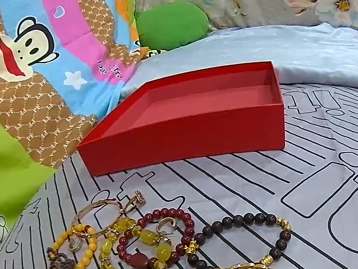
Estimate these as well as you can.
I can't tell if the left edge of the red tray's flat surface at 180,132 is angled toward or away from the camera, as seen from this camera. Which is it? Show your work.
Normal (right, down, forward): [-0.23, 0.51, -0.83]
Result: Away.
